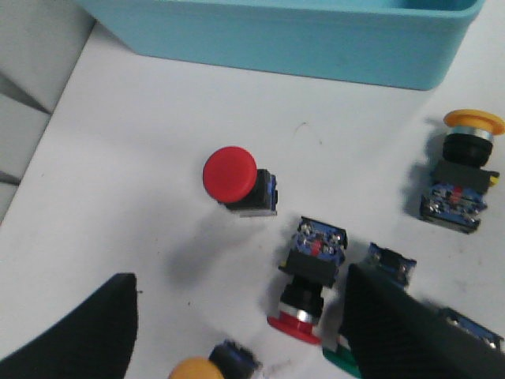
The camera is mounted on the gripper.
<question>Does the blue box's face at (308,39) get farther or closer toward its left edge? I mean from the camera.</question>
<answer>Farther.</answer>
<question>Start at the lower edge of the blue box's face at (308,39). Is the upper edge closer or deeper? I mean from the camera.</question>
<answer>Closer.</answer>
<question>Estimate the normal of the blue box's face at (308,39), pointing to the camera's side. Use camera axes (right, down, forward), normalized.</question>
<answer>[-0.26, 0.96, -0.08]</answer>
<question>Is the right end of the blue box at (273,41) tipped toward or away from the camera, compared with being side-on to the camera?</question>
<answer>Toward the camera.</answer>
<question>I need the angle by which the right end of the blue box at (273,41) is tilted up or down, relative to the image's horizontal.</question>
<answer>Down by 4 degrees.</answer>
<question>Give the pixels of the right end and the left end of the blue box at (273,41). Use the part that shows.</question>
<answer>(472,55) and (79,27)</answer>
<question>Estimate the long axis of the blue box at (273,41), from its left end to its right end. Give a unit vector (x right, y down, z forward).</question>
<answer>[0.90, 0.21, -0.37]</answer>
